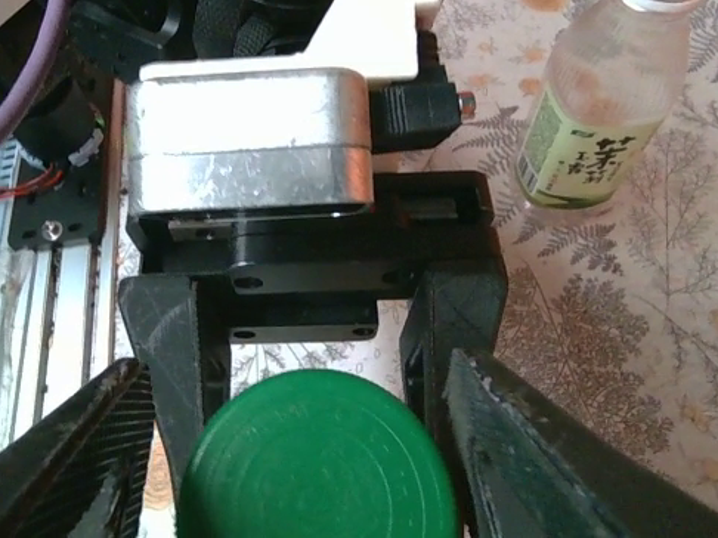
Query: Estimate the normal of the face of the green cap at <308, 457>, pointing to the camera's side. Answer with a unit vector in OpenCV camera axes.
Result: [0.08, -0.32, -0.95]
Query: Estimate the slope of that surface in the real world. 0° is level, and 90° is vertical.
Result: 8 deg
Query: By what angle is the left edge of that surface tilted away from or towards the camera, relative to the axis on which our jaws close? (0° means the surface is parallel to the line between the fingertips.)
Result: away by 1 deg
